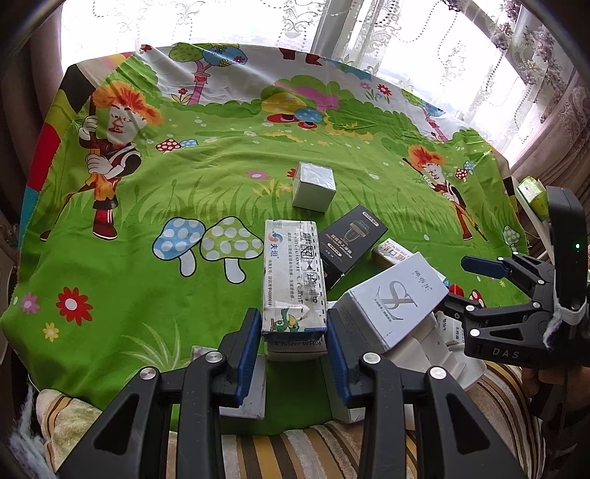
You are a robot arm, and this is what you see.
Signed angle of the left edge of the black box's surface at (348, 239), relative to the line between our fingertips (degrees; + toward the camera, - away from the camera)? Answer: 12
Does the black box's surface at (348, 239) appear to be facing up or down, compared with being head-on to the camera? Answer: up
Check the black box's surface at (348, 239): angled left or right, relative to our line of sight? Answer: right
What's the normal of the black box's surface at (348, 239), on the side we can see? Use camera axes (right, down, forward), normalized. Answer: x=0.24, y=-0.57, z=-0.78
